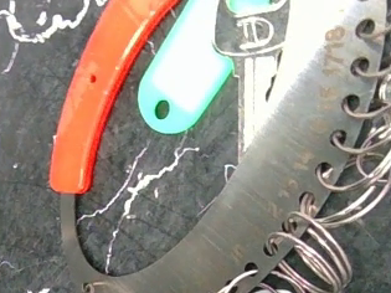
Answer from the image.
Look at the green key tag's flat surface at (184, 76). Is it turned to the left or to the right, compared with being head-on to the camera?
left
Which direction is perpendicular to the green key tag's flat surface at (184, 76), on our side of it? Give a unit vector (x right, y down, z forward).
(-0.40, 0.06, -0.92)
